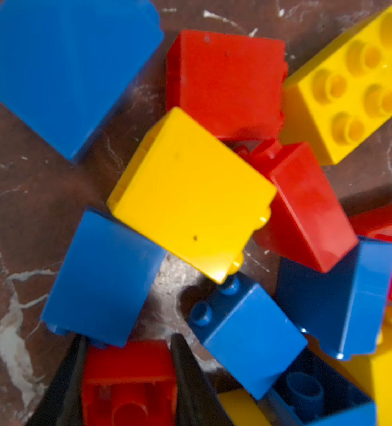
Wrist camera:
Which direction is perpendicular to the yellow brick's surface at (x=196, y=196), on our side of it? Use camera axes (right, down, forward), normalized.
(0.39, 0.13, -0.91)

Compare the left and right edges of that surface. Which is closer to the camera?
left

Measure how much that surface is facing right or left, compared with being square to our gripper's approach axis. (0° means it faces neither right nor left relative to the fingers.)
8 degrees right

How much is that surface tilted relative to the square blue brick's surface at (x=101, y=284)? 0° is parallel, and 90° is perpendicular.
1 degree

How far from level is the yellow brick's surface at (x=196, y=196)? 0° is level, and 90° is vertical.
2 degrees

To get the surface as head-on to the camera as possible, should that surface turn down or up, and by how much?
turn it 5 degrees up

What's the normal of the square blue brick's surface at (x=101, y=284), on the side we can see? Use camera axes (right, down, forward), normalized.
(0.38, 0.12, -0.92)

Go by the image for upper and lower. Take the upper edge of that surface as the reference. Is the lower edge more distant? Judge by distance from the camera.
yes

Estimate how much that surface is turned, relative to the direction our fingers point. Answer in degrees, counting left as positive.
-7

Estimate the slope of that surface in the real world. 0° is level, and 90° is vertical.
2 degrees

